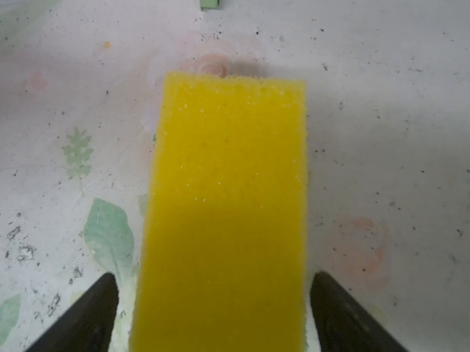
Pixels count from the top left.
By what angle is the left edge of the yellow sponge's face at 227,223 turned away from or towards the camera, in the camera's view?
towards by 1 degree
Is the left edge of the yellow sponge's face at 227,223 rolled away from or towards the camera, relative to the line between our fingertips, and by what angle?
away by 2 degrees
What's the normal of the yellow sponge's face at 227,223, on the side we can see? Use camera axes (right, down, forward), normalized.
x=0.05, y=-0.13, z=-0.99
